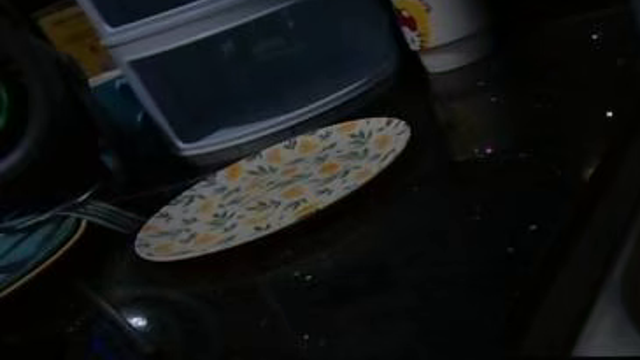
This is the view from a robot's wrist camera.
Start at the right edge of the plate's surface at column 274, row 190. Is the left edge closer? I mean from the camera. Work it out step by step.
Normal (right, down, forward): [-0.42, -0.86, -0.28]
Result: No
